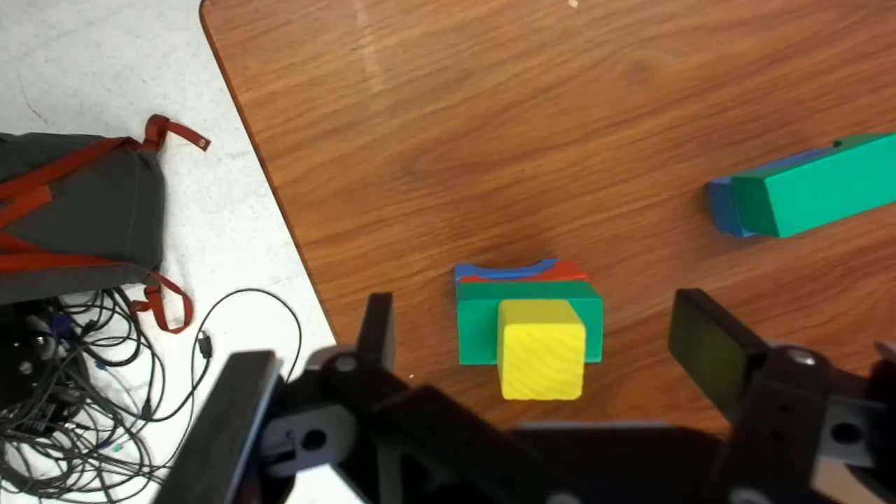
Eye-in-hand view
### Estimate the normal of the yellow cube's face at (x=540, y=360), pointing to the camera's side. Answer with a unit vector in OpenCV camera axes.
[-0.07, 0.26, -0.96]

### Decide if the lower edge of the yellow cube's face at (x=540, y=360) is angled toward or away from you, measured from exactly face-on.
Away.

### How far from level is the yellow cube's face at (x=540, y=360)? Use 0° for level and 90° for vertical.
4°.

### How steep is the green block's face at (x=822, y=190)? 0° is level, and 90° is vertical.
0°.

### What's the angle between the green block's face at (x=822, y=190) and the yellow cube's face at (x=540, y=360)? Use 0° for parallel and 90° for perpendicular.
4°.

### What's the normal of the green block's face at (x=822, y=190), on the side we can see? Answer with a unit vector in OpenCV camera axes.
[-0.04, 0.20, -0.98]

